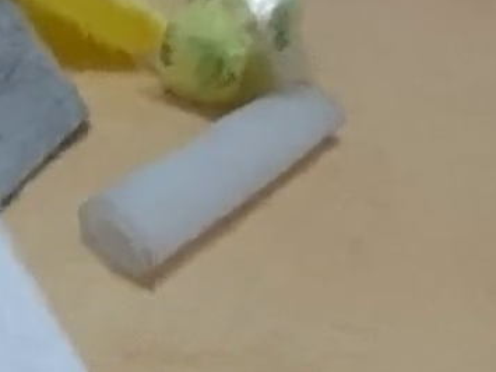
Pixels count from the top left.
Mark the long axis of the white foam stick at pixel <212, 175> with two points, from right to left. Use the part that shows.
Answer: <328, 92> and <93, 257>
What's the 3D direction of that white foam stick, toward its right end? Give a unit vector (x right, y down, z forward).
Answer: [0.52, -0.38, 0.77]
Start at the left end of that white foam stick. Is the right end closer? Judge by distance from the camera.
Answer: No
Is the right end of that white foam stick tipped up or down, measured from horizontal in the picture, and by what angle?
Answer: 35 deg up
